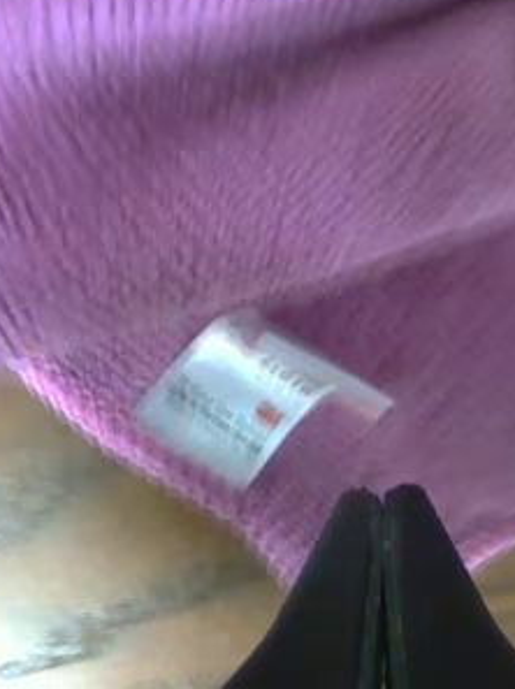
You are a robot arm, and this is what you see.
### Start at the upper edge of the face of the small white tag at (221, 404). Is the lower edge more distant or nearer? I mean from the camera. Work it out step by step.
Normal (right, down, forward): x=0.11, y=0.24, z=-0.97
Result: more distant

